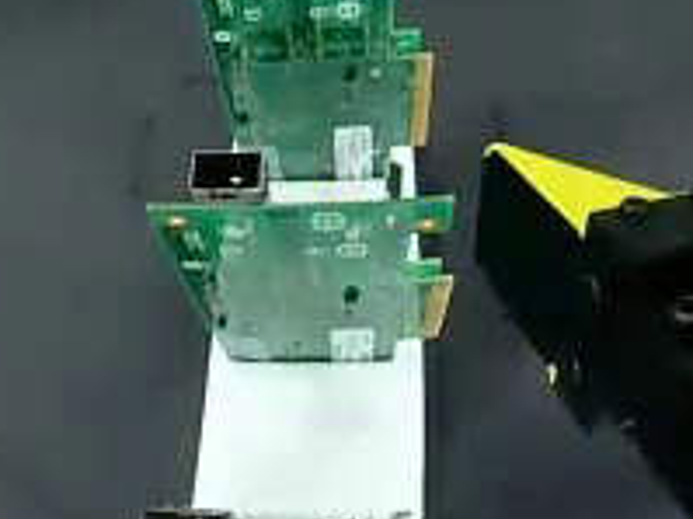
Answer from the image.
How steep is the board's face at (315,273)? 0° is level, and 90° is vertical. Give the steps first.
Normal (right, down, forward): x=0.01, y=0.92, z=-0.39
Up: x=-0.04, y=-0.39, z=-0.92
Result: 90 deg

